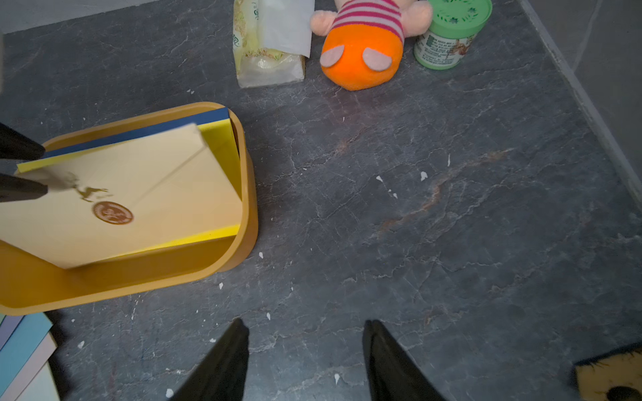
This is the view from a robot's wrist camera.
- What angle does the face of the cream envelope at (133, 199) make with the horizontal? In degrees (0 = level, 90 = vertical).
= 60 degrees
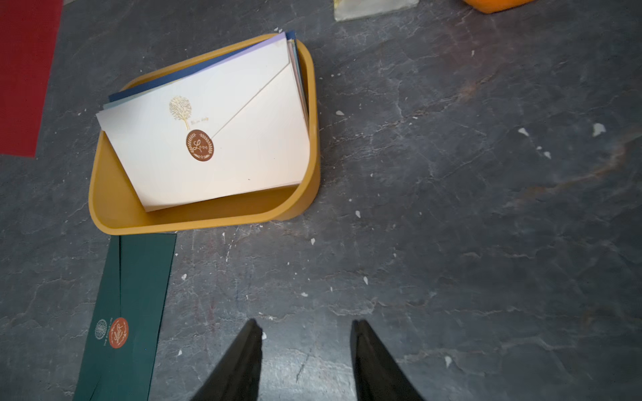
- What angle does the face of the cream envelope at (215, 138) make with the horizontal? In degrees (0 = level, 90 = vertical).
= 34 degrees
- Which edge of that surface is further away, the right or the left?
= left
